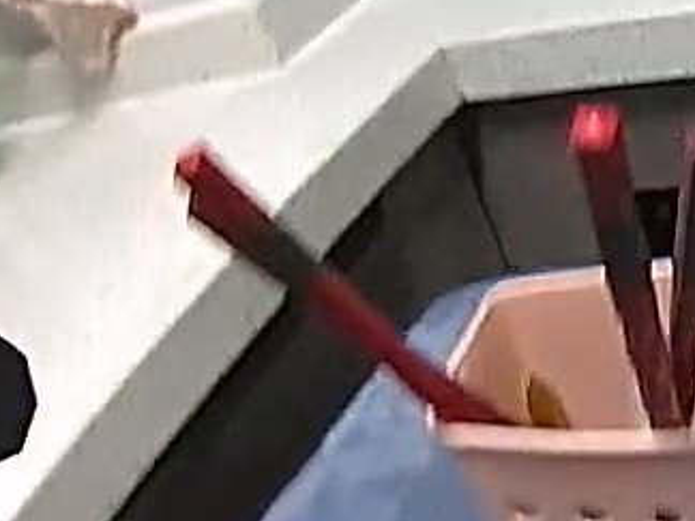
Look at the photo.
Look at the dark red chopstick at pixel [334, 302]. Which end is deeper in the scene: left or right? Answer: The right end.
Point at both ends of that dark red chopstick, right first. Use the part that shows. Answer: [501, 439] and [173, 163]
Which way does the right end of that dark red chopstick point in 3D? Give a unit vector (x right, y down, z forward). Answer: [0.59, 0.51, 0.62]
